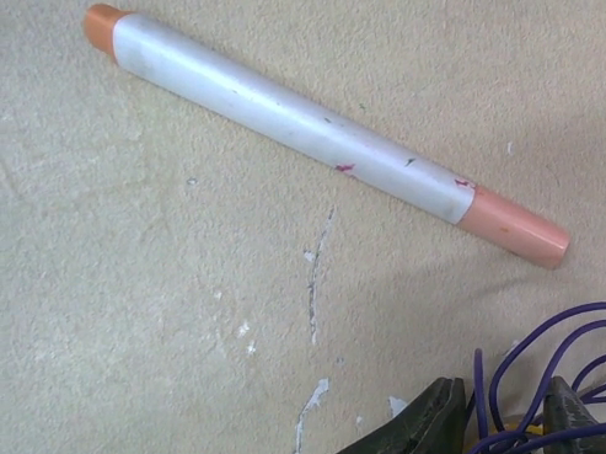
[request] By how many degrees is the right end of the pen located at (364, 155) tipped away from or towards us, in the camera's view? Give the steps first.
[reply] Ends: right (564, 255); left (85, 16)
Axis, left to right (right, down, forward): (0.91, 0.41, -0.10)
Result: 4° towards us
